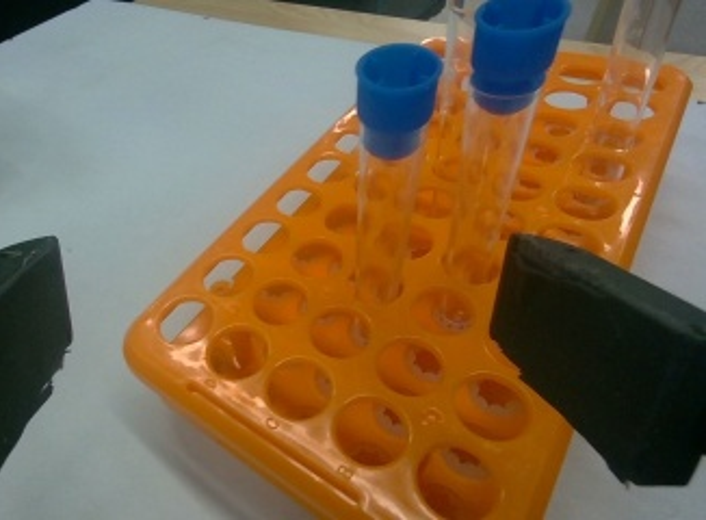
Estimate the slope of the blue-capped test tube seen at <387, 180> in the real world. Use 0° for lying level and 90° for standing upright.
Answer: 81°
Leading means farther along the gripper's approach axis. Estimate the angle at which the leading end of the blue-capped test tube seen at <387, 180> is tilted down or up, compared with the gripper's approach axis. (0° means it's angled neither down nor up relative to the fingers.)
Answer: 52° down
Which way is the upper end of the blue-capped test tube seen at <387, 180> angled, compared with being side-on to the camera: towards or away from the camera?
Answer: towards
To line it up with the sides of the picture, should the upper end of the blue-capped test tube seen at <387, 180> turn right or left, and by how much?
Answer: turn it 5° left
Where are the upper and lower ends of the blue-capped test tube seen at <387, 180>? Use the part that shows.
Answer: <400, 44> and <375, 304>
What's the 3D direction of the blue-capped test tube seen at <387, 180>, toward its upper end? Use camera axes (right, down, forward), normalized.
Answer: [0.01, -0.56, -0.83]
